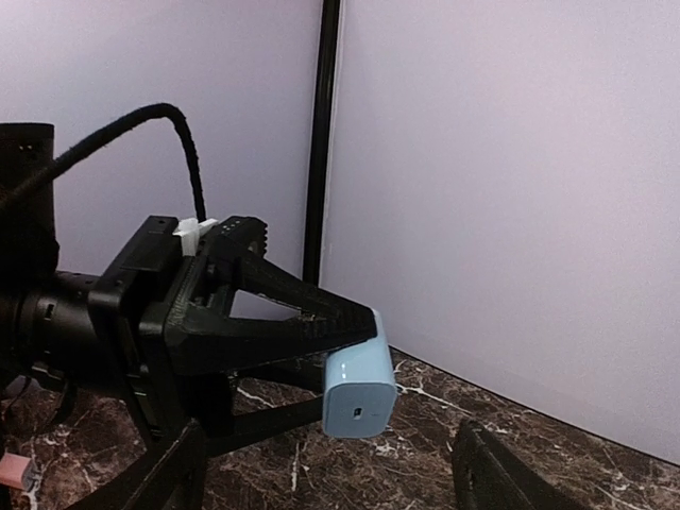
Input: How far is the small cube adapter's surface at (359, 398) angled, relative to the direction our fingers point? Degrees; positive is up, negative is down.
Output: -4
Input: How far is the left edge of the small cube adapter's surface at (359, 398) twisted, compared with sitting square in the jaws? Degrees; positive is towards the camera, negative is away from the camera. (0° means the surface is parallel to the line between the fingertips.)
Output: 1
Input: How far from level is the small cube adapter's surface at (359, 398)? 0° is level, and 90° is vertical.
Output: 76°
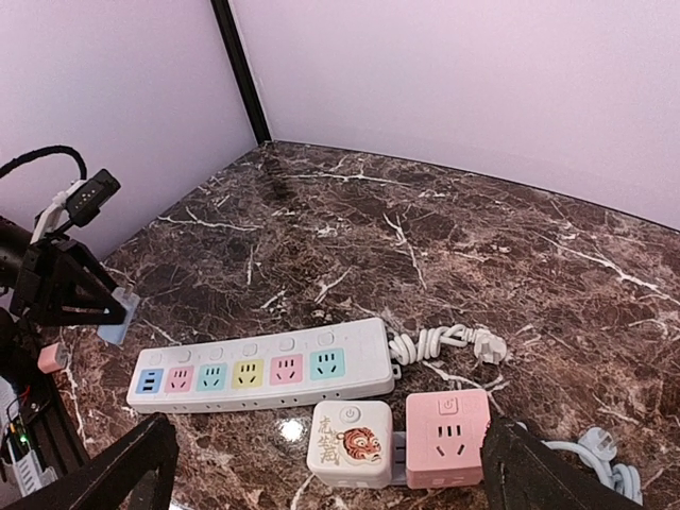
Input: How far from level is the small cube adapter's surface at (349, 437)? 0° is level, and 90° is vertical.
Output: 1°
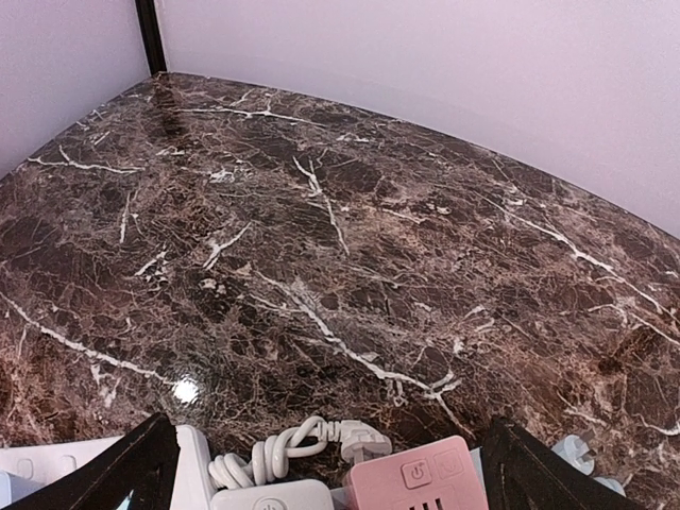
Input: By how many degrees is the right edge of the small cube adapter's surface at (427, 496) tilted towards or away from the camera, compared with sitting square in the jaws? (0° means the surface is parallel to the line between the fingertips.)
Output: Away by 3°
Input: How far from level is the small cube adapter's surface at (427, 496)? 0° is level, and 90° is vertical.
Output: 1°
